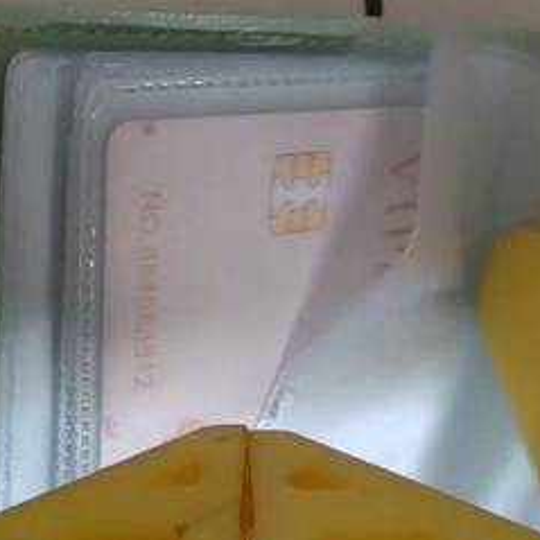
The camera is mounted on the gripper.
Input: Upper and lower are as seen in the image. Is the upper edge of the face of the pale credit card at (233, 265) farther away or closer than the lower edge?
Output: closer
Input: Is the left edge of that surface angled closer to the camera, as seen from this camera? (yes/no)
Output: yes
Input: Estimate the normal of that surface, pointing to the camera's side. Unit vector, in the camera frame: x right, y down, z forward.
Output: [0.49, 0.28, -0.82]
